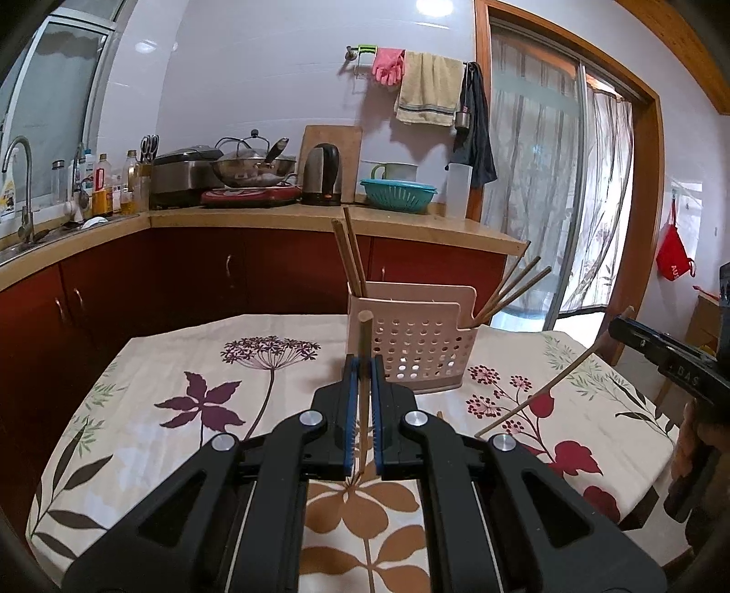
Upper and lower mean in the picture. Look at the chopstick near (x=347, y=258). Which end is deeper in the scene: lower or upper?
the lower end

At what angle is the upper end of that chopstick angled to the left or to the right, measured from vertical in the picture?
to the left by 16°

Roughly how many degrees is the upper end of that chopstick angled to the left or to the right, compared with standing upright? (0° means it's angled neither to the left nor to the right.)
to the left by 18°

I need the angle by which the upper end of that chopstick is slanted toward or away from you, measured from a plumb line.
toward me by 18°

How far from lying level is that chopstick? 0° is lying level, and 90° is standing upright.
65°

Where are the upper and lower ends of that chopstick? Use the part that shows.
(x=335, y=218) and (x=359, y=298)

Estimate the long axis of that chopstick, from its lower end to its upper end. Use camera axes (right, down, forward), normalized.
x=-0.21, y=-0.75, z=-0.63

